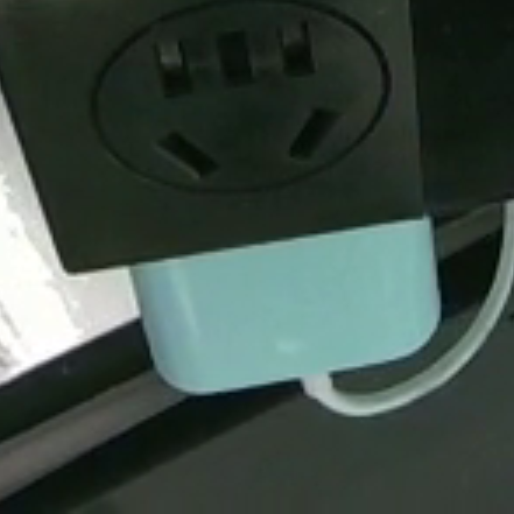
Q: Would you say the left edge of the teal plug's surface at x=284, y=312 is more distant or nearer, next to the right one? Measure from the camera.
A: Nearer
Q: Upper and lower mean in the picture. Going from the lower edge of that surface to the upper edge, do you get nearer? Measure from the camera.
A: Yes
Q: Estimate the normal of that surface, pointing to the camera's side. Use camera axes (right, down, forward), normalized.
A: (0.25, 0.77, -0.59)
